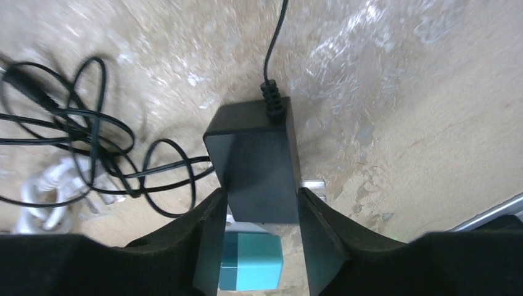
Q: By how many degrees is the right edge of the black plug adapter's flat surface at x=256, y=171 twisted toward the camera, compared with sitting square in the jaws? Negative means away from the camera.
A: 8
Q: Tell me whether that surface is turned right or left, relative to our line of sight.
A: left
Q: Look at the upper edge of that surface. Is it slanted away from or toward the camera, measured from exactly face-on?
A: toward
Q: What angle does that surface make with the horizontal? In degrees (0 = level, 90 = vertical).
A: 11 degrees
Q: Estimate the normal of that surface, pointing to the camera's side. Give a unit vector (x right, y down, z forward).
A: (-0.16, 0.56, -0.81)
